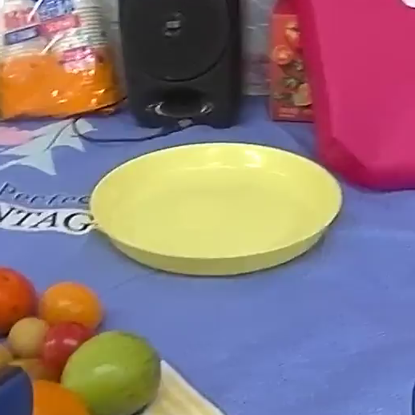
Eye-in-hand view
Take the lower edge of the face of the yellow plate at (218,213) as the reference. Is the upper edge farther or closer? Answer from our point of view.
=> Farther.
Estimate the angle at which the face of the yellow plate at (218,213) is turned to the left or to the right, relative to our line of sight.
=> Left by 2°.
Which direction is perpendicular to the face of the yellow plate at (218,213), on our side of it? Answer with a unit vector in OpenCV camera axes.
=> [-0.03, -0.88, -0.47]
